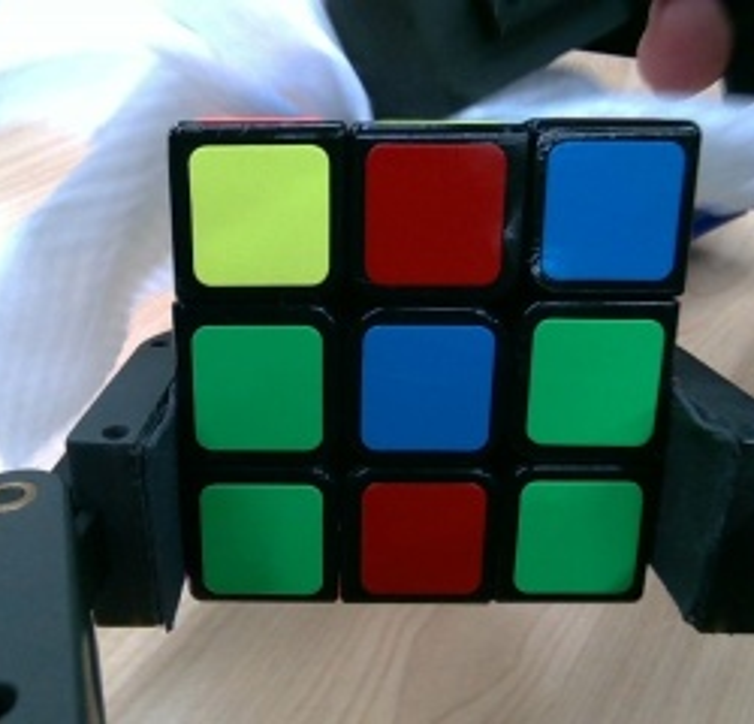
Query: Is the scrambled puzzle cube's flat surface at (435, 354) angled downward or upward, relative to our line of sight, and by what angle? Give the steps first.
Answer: Normal (right, down, forward): (0.03, 0.21, -0.98)
Result: Down by 11°.
